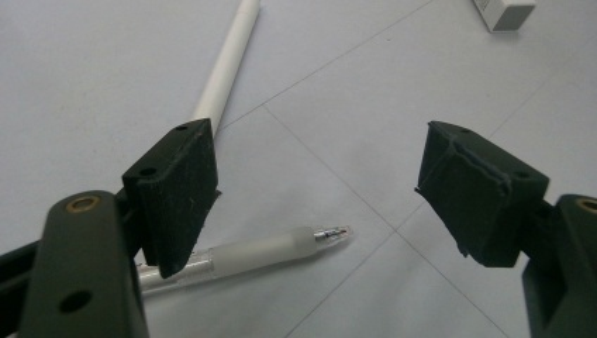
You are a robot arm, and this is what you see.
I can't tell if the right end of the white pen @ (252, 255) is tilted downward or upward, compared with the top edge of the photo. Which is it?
up
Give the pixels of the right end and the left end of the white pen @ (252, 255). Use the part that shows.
(350, 228) and (140, 285)
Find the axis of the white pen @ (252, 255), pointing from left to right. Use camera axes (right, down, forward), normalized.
(0.97, -0.23, 0.12)
